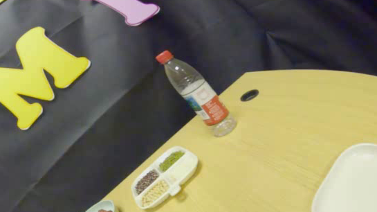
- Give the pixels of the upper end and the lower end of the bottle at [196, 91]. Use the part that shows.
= [161, 53] and [227, 133]
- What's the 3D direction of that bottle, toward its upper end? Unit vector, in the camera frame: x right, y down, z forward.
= [-0.56, -0.81, -0.15]
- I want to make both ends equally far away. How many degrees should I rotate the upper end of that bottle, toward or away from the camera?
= turn it away from the camera by 7 degrees
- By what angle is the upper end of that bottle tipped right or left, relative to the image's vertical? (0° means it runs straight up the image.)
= left by 40 degrees
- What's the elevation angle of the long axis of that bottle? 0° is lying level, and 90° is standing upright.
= 85 degrees
